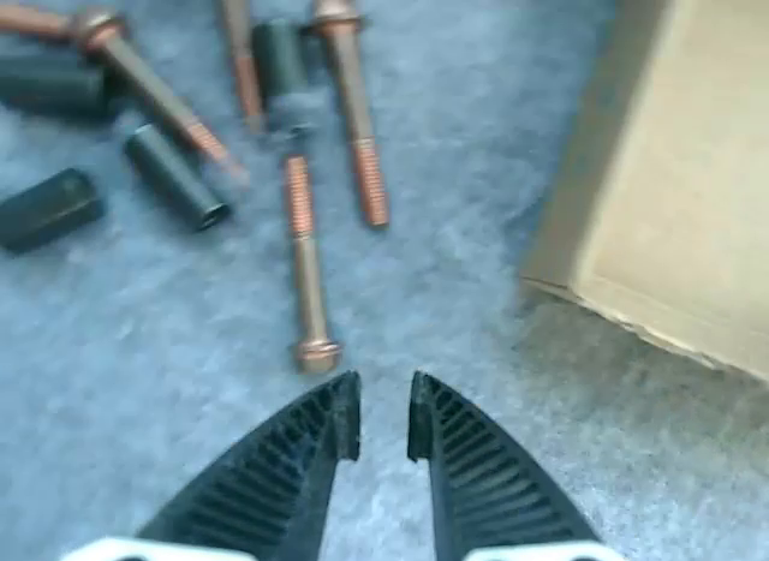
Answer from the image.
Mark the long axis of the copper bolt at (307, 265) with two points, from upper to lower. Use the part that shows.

(294, 155) and (319, 372)

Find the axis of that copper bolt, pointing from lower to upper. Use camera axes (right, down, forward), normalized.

[-0.12, -0.99, 0.03]

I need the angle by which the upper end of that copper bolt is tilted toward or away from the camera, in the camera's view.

5° away

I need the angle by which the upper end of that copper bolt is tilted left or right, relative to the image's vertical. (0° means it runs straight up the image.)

7° left

